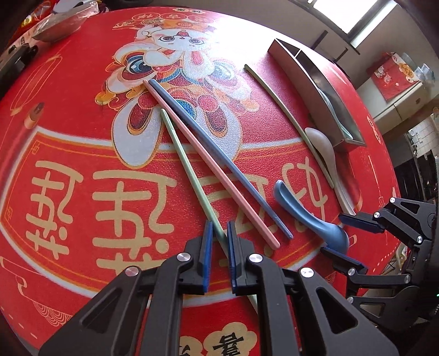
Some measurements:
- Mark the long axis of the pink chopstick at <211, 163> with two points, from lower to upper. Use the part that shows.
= <277, 248> and <144, 80>
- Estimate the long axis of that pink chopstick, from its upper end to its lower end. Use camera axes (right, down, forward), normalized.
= [0.61, 0.78, -0.11]
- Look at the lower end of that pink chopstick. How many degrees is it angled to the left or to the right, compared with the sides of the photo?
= 38° to the right
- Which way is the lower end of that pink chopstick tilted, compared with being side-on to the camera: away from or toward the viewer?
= Toward the viewer
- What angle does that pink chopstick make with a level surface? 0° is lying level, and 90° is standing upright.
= 1°
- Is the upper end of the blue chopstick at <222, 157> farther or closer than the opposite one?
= Farther
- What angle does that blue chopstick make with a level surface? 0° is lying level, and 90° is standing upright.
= 1°
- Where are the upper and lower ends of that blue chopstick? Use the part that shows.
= <149, 80> and <292, 238>
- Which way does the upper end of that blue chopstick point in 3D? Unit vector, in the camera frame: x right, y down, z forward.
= [-0.65, -0.75, 0.08]
